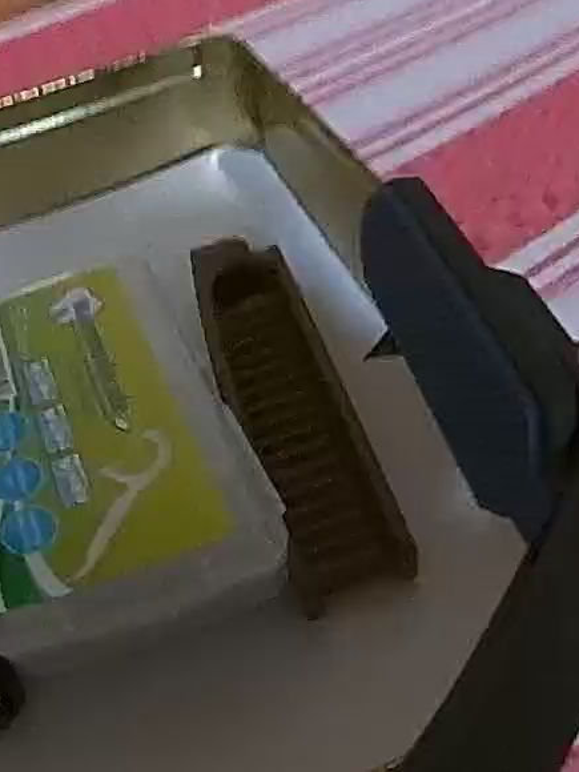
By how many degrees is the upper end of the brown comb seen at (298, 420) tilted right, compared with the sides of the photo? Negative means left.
-24

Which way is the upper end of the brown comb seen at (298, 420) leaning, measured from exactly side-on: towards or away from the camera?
Away.

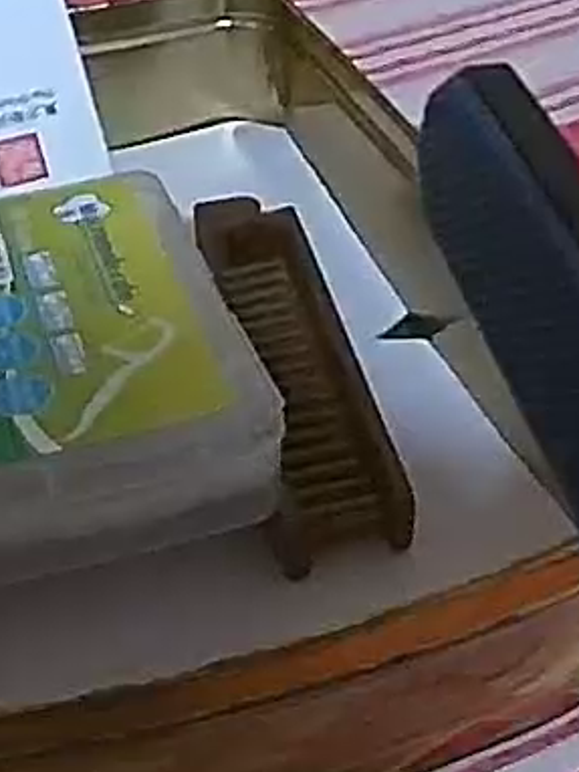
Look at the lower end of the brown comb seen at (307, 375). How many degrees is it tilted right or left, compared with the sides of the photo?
19 degrees right.

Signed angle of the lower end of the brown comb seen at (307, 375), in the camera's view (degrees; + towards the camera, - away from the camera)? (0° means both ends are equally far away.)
44

